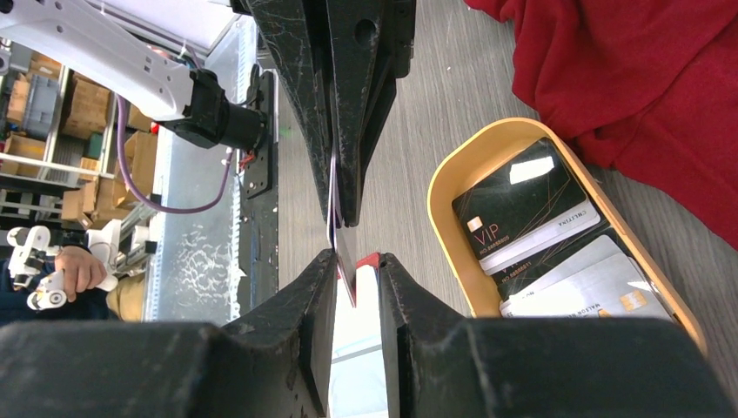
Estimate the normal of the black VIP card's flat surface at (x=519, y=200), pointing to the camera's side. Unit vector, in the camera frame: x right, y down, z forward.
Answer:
[-0.70, -0.15, -0.70]
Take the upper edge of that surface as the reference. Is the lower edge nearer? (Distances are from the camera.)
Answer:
Yep.
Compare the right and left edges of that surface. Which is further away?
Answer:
Left.
